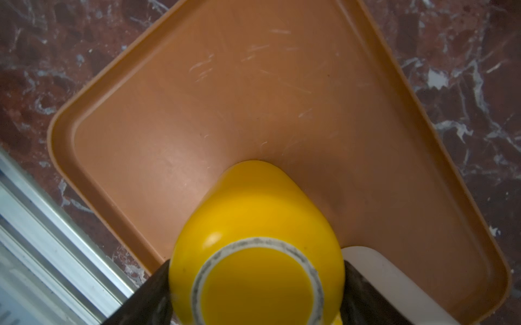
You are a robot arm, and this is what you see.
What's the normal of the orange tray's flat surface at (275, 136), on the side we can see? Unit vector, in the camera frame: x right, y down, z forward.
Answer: [0.07, 0.14, -0.99]
